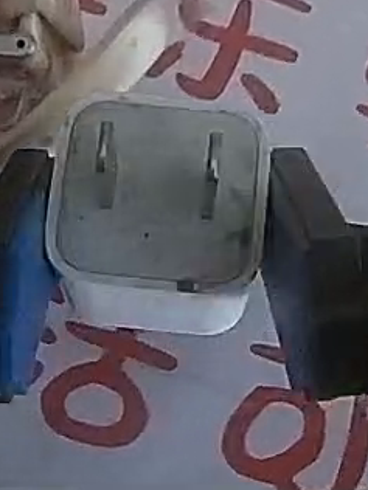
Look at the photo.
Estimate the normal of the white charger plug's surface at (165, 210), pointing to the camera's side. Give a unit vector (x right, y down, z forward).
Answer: x=0.01, y=-0.22, z=-0.98
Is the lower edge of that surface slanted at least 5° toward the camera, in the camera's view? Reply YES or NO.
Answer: YES
